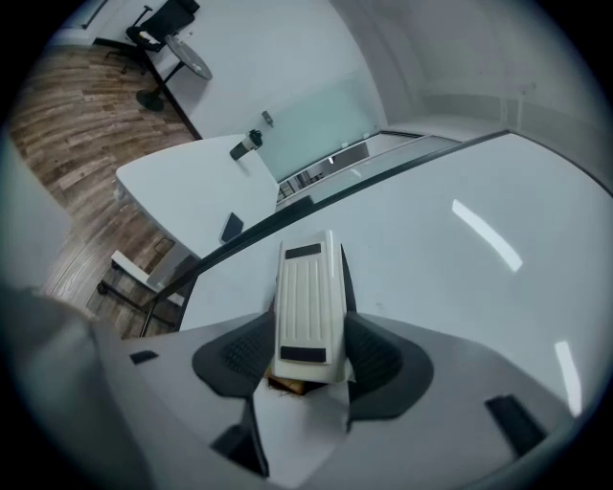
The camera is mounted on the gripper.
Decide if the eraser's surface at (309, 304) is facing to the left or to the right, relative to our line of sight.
To the left.

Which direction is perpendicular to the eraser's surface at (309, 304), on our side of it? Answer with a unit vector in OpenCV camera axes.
[-0.31, -0.46, -0.83]

